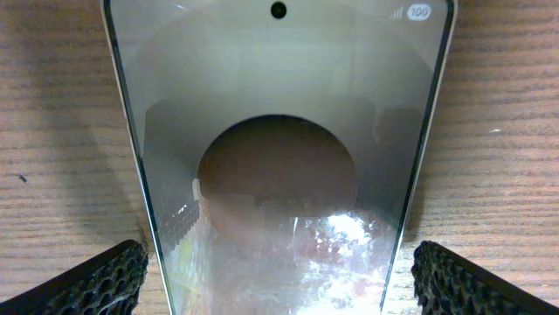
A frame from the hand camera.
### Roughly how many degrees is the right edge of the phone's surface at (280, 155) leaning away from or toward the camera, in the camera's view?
away from the camera by 1 degree

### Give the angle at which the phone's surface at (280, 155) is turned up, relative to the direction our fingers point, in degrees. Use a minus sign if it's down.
-1

